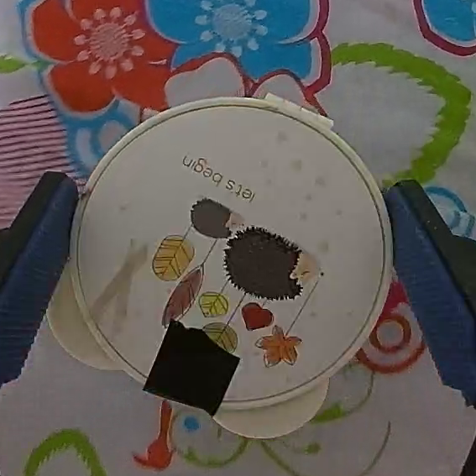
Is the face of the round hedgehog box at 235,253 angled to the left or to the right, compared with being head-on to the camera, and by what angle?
1° to the right
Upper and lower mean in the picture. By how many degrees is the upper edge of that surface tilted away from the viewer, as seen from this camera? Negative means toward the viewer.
-4
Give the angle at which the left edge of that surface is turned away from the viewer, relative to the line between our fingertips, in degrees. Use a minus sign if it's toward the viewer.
0
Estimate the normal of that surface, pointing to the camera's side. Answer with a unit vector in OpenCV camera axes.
(0.03, 0.03, -1.00)
